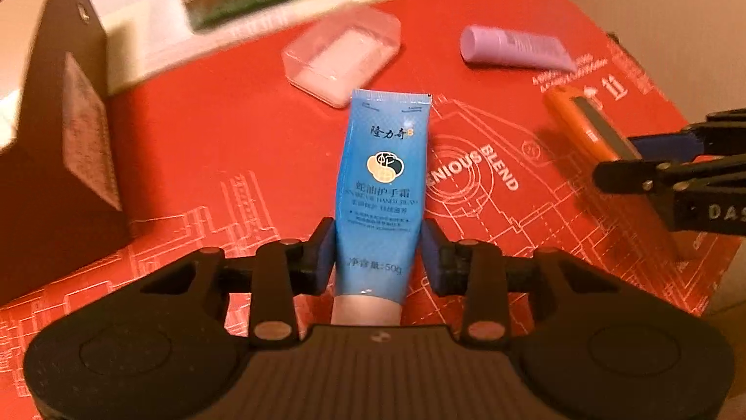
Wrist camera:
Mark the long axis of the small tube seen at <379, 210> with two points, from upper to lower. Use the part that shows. <389, 90> and <370, 328>
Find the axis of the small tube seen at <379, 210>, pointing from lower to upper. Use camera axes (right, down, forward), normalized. (0.08, -0.91, 0.40)
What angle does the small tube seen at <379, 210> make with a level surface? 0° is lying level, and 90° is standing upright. 2°.
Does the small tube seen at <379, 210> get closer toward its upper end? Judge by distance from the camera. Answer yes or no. No.
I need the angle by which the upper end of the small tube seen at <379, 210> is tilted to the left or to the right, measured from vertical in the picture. Right by 5°.
